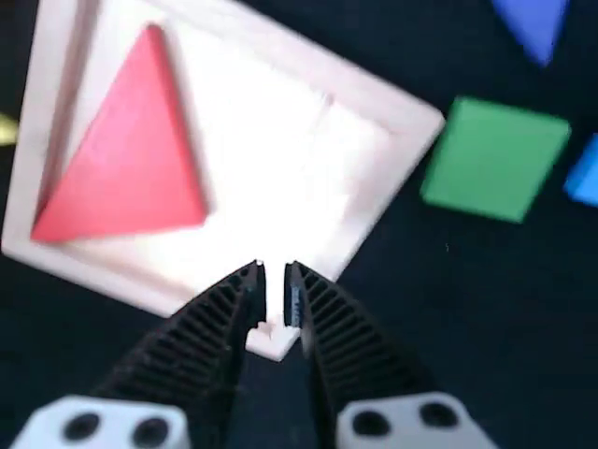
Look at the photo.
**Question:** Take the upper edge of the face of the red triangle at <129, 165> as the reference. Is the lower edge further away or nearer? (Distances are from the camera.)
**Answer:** Further away

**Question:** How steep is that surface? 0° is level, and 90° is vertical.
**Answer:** 1°

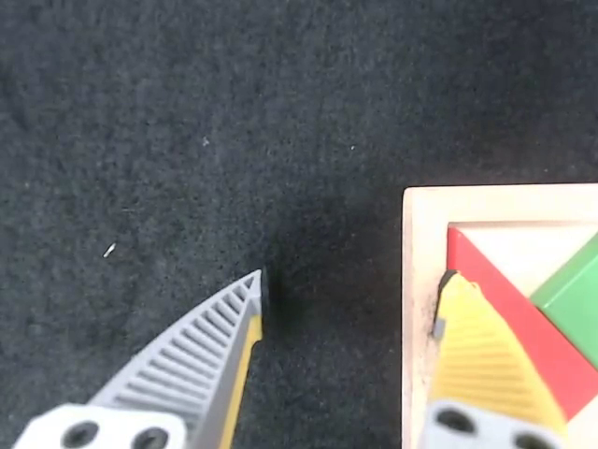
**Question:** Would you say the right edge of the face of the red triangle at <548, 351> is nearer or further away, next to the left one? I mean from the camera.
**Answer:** Further away

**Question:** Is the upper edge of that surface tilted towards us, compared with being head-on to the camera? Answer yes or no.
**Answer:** Yes

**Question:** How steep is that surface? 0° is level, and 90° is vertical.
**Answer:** 2°

